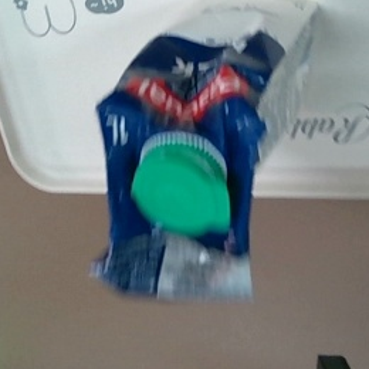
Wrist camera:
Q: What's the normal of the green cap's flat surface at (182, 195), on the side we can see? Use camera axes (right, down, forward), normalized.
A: [-0.29, 0.44, -0.85]
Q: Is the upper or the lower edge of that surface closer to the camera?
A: upper
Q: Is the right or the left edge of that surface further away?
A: left
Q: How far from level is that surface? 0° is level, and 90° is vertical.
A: 3°
